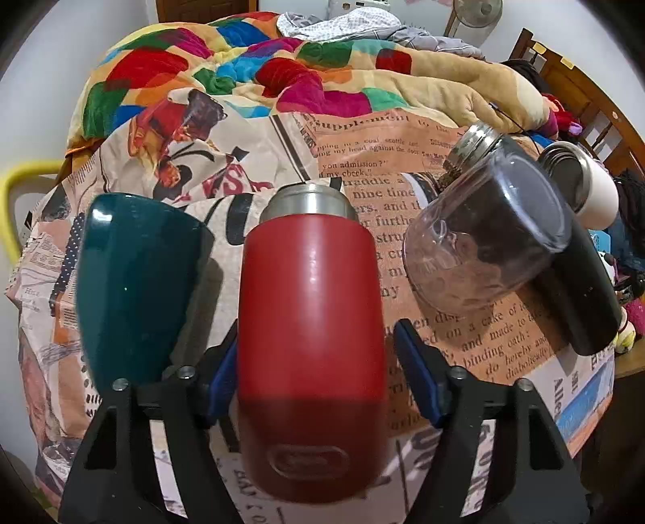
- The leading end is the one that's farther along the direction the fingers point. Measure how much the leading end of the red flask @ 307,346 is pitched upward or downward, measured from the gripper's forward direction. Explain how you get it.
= Ends: upper 304,184; lower 316,503
Axis, lower to upper (right, down, forward): [-0.04, -0.95, 0.31]
Fingers: [-0.01, -0.27, 0.96]
Result: 56° up
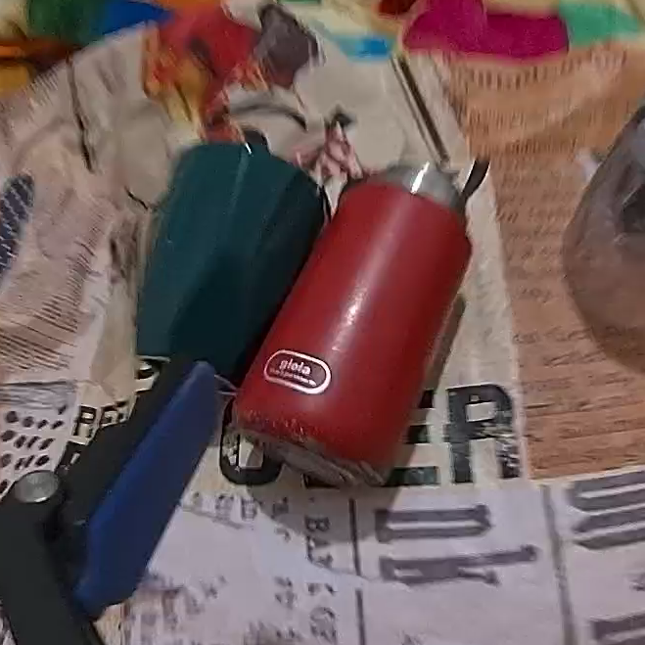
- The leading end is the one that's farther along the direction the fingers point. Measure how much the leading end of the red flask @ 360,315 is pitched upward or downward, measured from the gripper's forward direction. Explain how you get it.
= Ends: upper 427,163; lower 295,467
Axis, lower to upper (right, down, forward): [0.39, -0.83, 0.40]
Fingers: [0.19, -0.46, 0.87]
Result: 33° up
